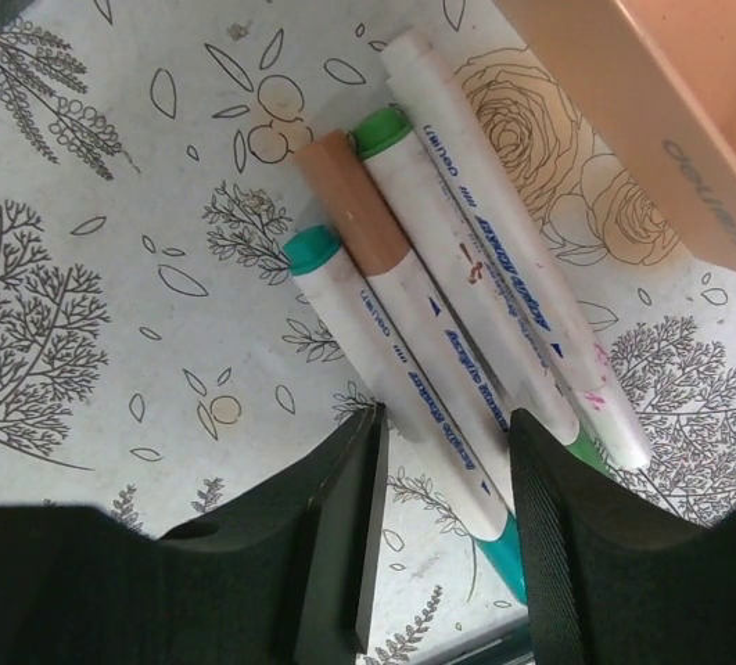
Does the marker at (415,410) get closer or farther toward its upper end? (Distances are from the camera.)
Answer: closer
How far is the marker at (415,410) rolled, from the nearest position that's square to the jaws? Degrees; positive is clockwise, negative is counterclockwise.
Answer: -32
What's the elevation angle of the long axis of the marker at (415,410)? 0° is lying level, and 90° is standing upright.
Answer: 3 deg
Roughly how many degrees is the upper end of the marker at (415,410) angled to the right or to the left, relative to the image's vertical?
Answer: 33 deg to the left
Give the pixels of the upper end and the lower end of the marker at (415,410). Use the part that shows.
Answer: (300,232) and (536,595)
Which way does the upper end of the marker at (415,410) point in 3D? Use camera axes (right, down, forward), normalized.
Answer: (-0.52, -0.81, -0.26)
